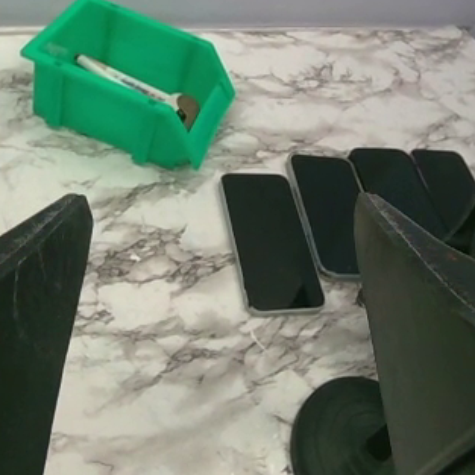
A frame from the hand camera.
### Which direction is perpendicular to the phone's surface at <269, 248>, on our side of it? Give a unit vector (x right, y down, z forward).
[0.25, -0.57, -0.78]

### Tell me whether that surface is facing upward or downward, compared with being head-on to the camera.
Up.

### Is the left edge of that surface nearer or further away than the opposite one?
Nearer.

